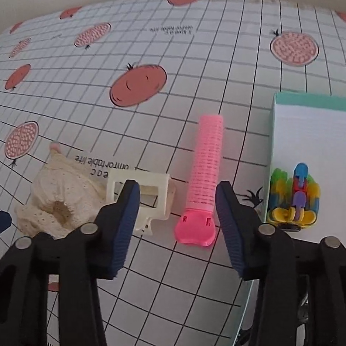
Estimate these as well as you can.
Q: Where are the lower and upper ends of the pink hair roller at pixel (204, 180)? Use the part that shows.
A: (194, 245) and (212, 114)
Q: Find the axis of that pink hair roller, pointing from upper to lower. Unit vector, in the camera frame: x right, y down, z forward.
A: (-0.18, 0.92, -0.35)
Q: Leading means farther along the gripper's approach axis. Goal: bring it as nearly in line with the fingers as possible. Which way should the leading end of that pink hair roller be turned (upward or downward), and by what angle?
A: Turn it 43 degrees downward.
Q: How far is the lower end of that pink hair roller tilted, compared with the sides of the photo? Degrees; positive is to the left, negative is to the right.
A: 8
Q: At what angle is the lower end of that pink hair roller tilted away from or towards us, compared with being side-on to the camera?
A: 21 degrees towards us.
